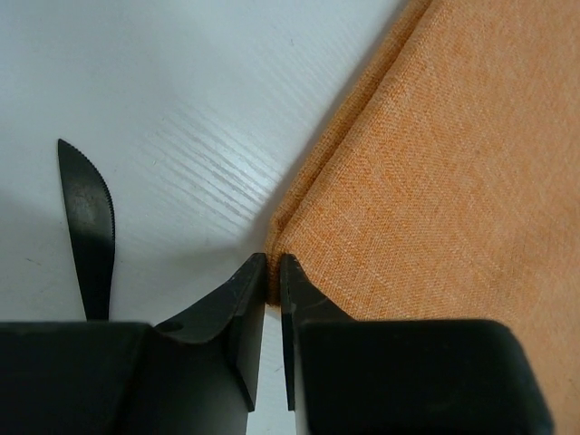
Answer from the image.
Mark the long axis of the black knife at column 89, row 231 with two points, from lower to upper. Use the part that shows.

column 103, row 320 and column 76, row 139

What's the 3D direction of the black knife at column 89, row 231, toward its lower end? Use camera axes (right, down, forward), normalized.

x=0.05, y=0.99, z=0.15

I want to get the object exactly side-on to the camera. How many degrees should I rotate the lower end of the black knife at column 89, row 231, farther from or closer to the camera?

Turn it 9 degrees closer to the camera.

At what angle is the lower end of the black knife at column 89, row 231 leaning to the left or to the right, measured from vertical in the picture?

8 degrees to the right.

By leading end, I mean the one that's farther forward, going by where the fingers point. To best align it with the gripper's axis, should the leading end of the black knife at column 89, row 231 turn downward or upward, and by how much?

Turn it 49 degrees downward.

